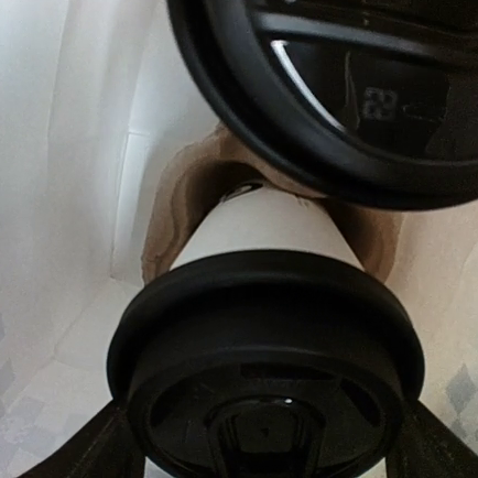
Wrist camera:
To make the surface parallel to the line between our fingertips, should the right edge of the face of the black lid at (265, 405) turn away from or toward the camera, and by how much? Turn it 1 degree toward the camera
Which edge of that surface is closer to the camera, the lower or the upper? Upper
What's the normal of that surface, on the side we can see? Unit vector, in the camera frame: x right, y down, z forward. (-0.05, 0.41, -0.91)
